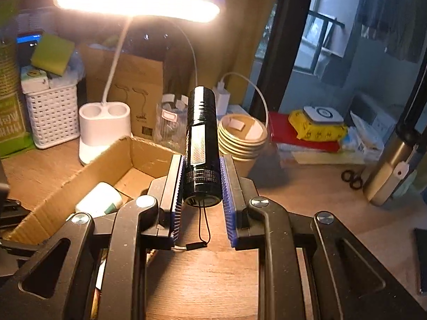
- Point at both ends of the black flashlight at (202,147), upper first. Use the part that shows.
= (201,86) and (202,207)
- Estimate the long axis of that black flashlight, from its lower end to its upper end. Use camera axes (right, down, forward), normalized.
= [-0.04, -0.80, 0.60]
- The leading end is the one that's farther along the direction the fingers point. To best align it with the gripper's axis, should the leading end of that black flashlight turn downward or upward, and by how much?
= Turn it down by 23°
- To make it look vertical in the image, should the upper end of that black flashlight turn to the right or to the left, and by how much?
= Turn it right by 1°
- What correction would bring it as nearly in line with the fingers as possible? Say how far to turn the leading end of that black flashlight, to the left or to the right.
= 0°
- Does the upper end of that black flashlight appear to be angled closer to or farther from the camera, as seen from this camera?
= Farther
